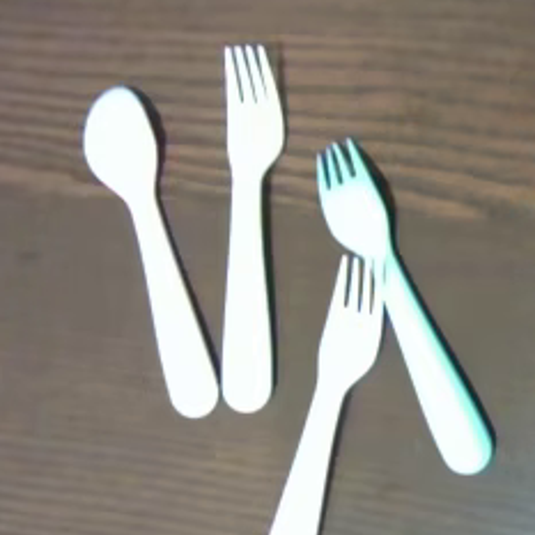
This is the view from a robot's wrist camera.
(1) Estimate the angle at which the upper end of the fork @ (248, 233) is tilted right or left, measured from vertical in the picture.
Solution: 1 degree right
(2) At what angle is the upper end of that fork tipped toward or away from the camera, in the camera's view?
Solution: 12 degrees away
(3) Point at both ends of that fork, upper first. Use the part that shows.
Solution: (252, 45) and (245, 412)
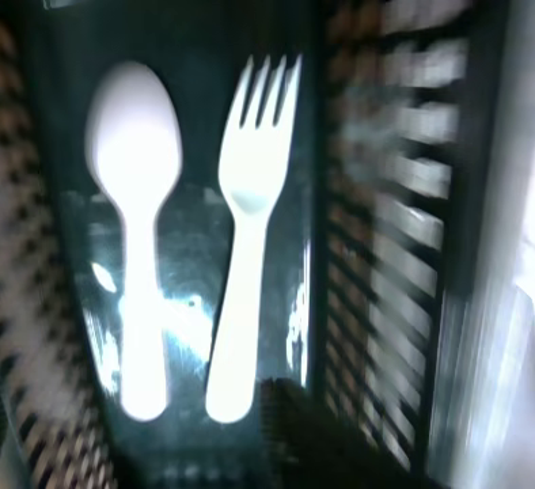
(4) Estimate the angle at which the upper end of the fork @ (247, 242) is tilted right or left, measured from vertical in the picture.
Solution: 6 degrees right
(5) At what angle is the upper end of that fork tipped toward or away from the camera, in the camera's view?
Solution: 26 degrees toward
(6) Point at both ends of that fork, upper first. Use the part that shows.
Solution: (267, 56) and (226, 423)
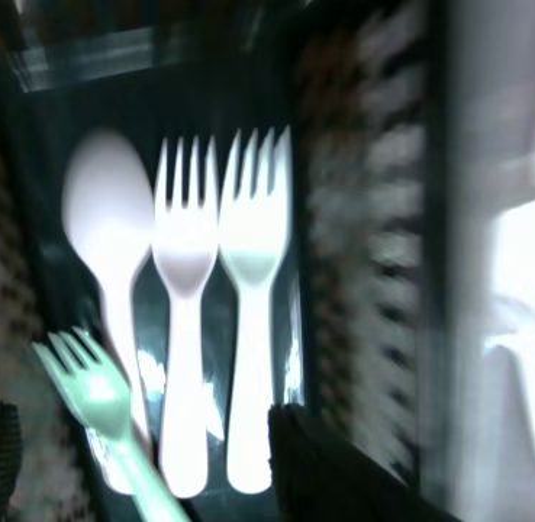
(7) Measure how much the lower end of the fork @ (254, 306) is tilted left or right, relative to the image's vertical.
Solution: 2 degrees left
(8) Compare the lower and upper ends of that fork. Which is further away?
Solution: lower
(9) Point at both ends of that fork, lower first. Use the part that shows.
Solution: (246, 493) and (260, 128)
